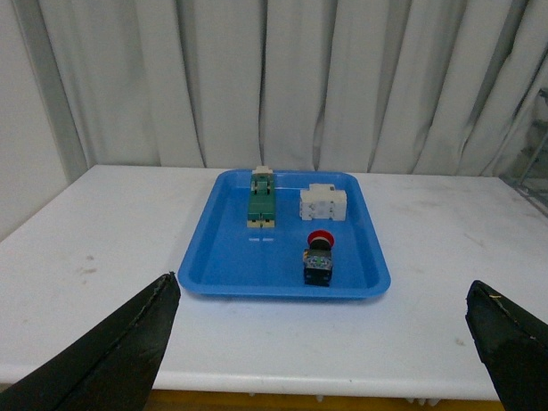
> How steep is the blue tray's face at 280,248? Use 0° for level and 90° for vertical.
1 degree.
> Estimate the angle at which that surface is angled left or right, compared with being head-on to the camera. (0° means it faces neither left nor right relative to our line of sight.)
0 degrees.
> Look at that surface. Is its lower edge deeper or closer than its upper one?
Closer.
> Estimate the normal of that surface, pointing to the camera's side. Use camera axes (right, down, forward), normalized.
[-0.01, -0.85, -0.53]
